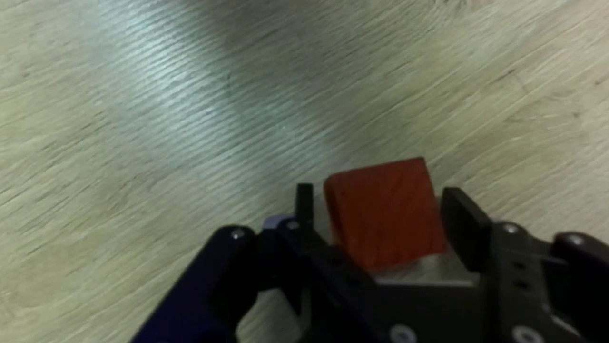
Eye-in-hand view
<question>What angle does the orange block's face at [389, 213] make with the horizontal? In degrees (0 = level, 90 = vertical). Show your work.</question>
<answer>Normal (right, down, forward): [0.03, -0.14, -0.99]
Up: [0.04, -0.15, -0.99]
Result: 1 deg</answer>
